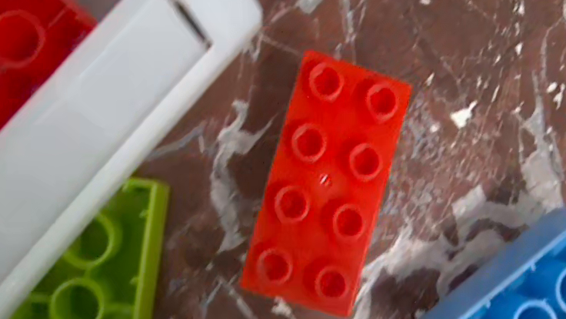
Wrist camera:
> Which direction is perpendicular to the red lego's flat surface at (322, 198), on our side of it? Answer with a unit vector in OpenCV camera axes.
x=0.04, y=-0.08, z=-1.00
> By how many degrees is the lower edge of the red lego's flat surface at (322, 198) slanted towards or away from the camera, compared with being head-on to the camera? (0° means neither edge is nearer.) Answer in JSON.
{"direction": "towards", "degrees": 1}
